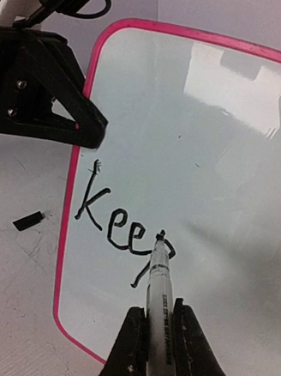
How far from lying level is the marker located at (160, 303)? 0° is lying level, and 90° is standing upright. 31°
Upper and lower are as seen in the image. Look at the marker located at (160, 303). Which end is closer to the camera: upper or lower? lower
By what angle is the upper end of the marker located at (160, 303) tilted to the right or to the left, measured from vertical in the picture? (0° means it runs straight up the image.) 0°
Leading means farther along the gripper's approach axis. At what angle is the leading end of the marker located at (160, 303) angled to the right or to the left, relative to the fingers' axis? 1° right
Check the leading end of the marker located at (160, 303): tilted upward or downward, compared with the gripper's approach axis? down
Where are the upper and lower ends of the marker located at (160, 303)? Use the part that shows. (160, 231) and (159, 375)
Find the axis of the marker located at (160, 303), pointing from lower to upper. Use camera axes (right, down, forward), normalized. x=0.07, y=-0.29, z=0.96
